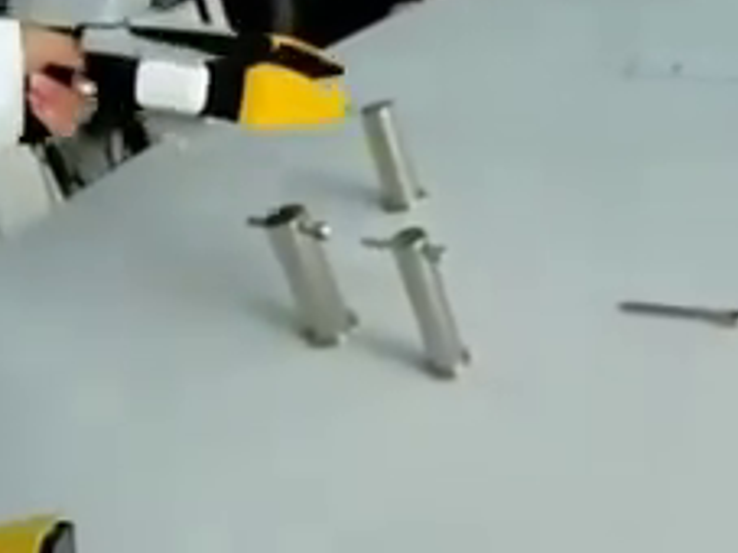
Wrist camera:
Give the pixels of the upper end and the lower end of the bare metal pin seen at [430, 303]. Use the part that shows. [408, 229] and [452, 377]
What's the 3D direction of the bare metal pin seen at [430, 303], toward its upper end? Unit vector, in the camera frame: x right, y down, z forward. x=-0.28, y=-0.80, z=-0.54
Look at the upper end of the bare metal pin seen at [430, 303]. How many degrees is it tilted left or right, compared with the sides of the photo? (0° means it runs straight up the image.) 17° left.
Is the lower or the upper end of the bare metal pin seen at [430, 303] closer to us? Upper.
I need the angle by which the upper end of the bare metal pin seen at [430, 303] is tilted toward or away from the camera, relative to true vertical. 2° toward.
